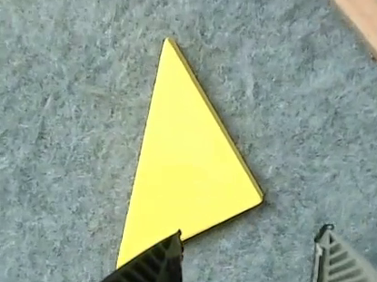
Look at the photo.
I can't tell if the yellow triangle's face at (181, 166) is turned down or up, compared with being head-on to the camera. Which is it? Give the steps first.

Normal (right, down, forward): [-0.22, 0.21, -0.95]
Result: down

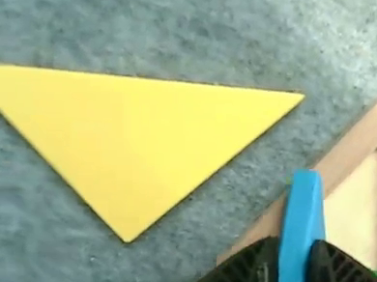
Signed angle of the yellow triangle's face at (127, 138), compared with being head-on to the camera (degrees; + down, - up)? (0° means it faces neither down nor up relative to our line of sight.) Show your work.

Normal (right, down, forward): [-0.24, 0.12, -0.96]
Result: 7

